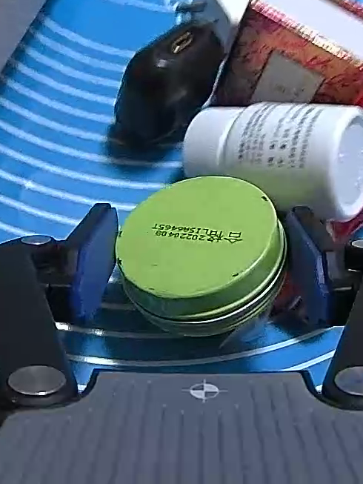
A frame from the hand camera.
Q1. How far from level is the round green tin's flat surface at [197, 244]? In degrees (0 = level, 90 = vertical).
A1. 28°

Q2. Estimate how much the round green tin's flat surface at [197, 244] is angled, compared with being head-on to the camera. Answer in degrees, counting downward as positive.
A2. -39

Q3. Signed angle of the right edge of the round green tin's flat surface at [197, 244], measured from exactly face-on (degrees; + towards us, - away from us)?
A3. 15

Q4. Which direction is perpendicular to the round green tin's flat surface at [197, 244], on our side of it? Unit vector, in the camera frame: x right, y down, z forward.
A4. x=-0.23, y=-0.61, z=-0.76

